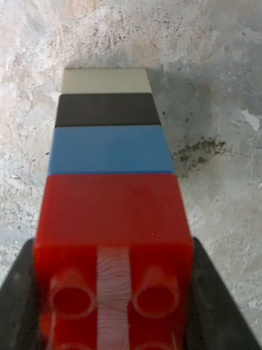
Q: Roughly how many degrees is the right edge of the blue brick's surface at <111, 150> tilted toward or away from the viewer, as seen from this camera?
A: Away from the viewer by 4 degrees.
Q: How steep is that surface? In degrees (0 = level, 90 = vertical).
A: 90 degrees.
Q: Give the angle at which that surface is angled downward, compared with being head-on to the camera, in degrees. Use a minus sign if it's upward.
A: -54
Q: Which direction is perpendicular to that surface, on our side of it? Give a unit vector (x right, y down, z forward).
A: [0.07, -0.78, -0.62]
